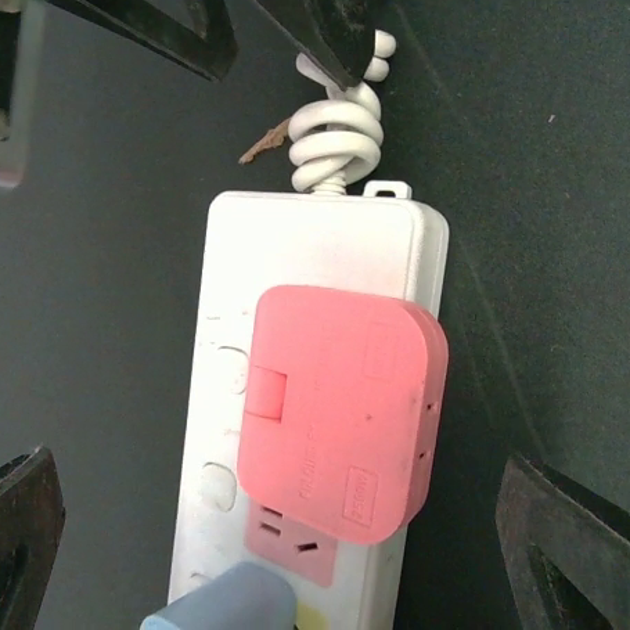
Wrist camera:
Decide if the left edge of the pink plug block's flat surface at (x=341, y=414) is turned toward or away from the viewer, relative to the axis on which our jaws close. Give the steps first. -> Normal (right, down, forward): (-0.50, 0.01, -0.86)
Line between the fingertips: (1.00, 0.00, 0.06)
Result: Away
